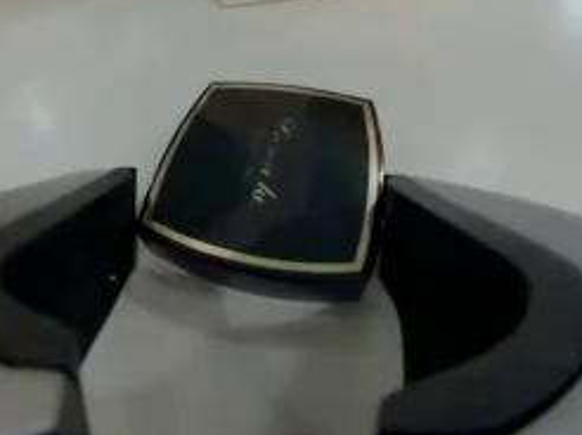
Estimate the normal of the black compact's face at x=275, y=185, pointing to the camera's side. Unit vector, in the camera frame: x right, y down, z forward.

x=0.00, y=-0.43, z=-0.90

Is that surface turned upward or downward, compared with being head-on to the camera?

up

